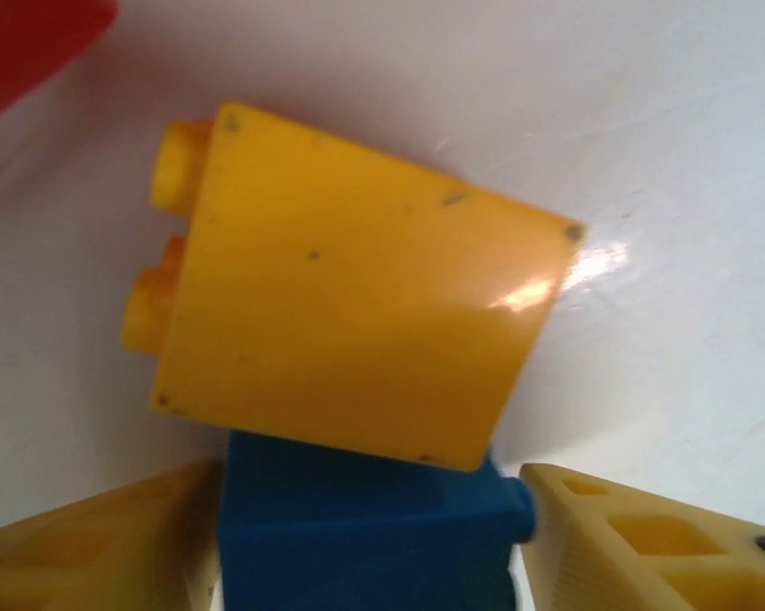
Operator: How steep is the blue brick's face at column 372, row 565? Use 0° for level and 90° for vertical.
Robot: 5 deg
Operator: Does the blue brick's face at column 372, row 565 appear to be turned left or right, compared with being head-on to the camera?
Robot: right
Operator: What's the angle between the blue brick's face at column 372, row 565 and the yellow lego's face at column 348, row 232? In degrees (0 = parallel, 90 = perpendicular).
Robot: 1 deg
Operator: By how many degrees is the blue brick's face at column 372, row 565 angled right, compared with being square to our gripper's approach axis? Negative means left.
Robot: 9
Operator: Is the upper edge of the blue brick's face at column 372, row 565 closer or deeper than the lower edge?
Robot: closer
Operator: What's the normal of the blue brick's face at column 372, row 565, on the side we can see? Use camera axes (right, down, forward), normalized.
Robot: [0.19, 0.26, -0.95]
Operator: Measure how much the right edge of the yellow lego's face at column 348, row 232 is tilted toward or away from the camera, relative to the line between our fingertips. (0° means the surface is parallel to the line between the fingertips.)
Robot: 9 deg away
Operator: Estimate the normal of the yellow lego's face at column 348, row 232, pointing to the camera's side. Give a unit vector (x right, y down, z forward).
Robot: [0.19, 0.28, -0.94]
